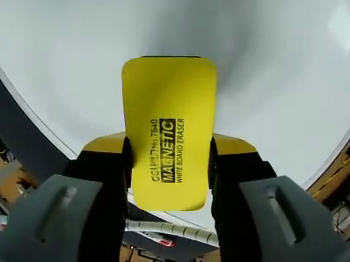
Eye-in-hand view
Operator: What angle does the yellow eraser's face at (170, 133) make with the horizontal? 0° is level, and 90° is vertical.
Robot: 7 degrees
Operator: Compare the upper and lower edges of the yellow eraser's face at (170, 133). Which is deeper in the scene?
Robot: the lower edge
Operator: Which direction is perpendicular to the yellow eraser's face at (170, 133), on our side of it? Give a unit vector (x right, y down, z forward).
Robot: x=0.02, y=0.41, z=-0.91
